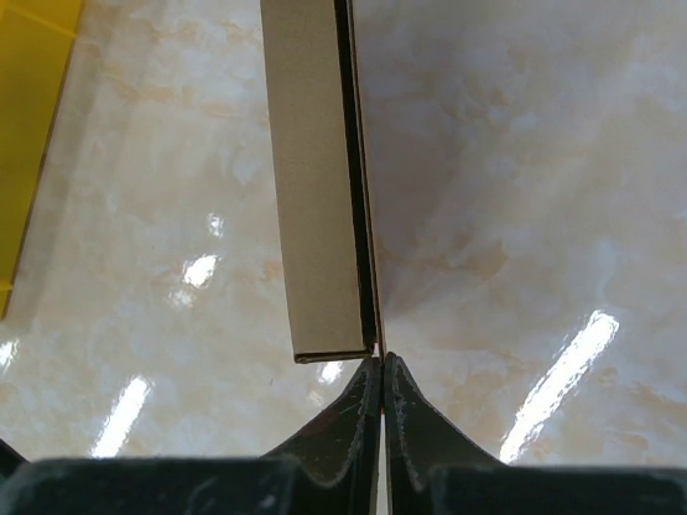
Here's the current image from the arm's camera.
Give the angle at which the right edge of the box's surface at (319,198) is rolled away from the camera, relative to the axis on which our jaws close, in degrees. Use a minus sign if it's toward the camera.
-8
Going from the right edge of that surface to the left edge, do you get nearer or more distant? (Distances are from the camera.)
more distant
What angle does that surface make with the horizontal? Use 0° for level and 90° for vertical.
7 degrees
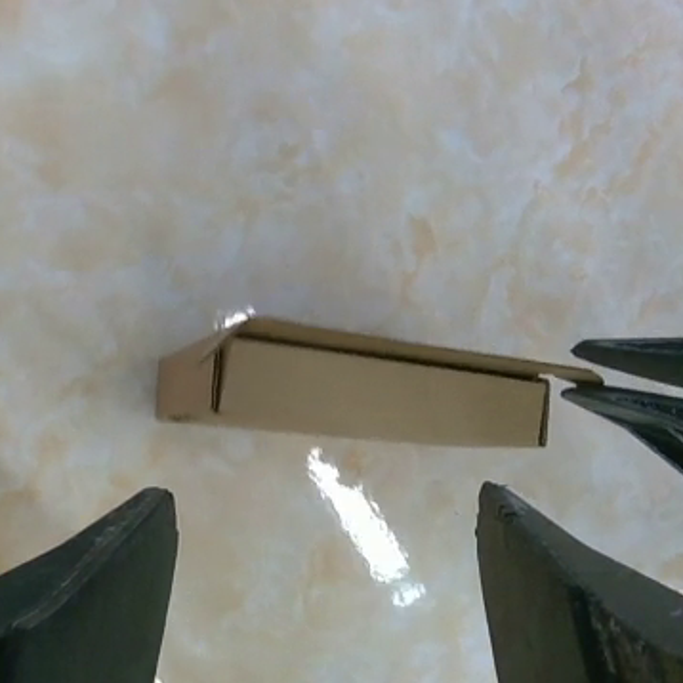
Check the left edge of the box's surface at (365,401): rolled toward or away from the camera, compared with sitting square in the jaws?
toward the camera
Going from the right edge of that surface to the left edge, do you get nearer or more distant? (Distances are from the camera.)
nearer
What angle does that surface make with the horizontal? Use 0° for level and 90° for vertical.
17 degrees
